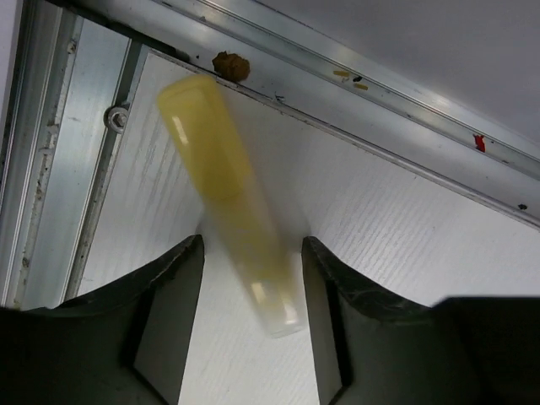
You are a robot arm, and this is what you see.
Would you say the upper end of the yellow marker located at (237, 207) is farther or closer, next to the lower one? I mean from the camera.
closer

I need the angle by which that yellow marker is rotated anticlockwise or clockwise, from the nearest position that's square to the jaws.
anticlockwise by 24°

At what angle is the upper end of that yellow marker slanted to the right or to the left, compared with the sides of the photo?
left by 23°

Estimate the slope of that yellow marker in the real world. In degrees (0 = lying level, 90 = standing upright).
1°

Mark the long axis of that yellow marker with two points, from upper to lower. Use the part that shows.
(184, 79) and (290, 333)

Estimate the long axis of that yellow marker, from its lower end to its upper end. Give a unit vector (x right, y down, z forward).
[-0.34, -0.89, -0.30]

